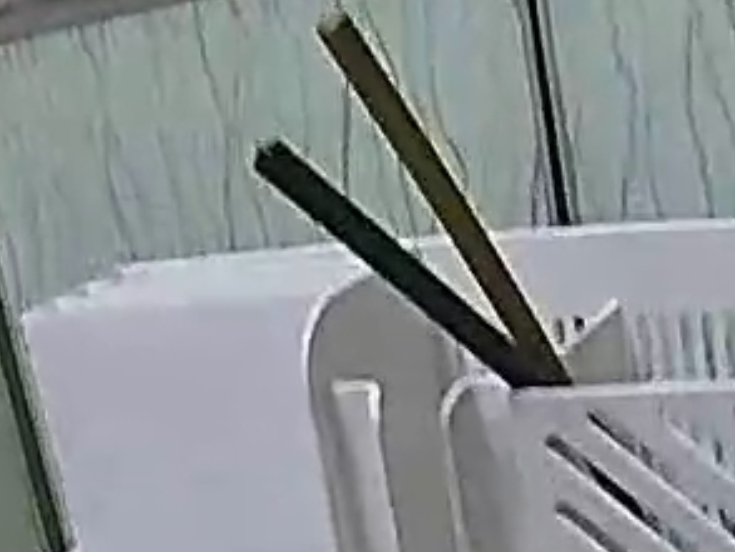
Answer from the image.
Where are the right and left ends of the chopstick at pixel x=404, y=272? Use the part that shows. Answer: x=549, y=398 and x=258, y=147
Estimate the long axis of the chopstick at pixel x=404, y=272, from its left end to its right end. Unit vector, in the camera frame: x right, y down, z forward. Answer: x=0.72, y=0.61, z=0.33
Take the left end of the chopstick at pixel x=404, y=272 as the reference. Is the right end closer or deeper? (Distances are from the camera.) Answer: Deeper
